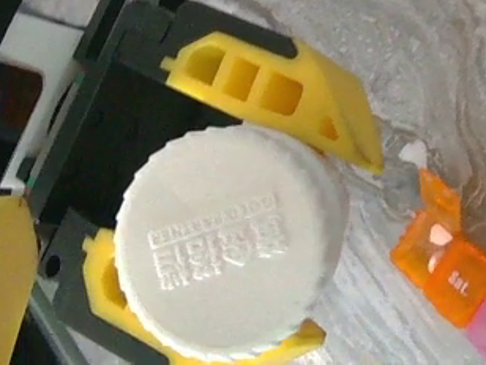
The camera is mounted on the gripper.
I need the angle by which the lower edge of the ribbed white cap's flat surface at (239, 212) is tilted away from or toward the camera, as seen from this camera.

5 deg away from the camera

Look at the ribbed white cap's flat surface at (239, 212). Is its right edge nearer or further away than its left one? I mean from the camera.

nearer

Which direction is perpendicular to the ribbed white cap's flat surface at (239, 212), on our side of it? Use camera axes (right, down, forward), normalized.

(-0.19, 0.04, -0.98)

